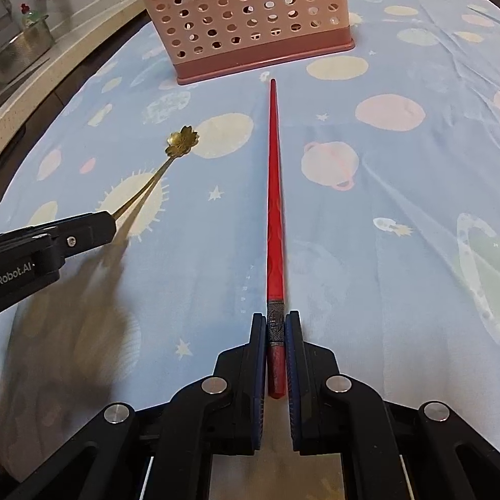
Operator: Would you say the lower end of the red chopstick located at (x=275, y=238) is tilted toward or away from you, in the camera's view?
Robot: toward
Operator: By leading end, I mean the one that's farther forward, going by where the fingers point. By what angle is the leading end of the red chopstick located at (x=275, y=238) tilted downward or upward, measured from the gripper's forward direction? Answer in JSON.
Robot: {"direction": "up", "degrees": 40}
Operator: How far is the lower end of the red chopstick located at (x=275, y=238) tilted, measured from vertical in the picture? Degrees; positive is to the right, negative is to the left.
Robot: 1
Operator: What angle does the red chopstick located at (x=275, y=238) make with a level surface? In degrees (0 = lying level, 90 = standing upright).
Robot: 4 deg
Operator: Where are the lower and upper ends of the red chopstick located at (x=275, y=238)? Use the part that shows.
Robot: (x=277, y=398) and (x=273, y=79)
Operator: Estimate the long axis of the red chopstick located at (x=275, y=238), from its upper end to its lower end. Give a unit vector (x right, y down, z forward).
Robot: (-0.04, 0.82, -0.56)
